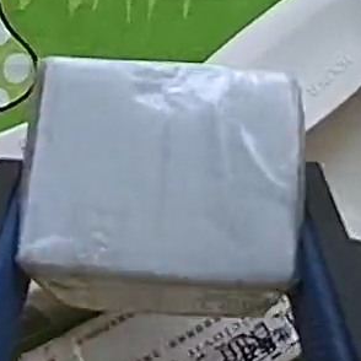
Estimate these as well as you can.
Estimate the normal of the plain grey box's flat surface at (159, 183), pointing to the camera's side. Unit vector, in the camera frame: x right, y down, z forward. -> [0.01, -0.27, -0.96]
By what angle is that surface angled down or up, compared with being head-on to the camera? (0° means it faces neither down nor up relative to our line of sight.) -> Up by 15 degrees.
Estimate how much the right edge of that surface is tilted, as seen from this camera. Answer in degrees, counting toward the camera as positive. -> 1
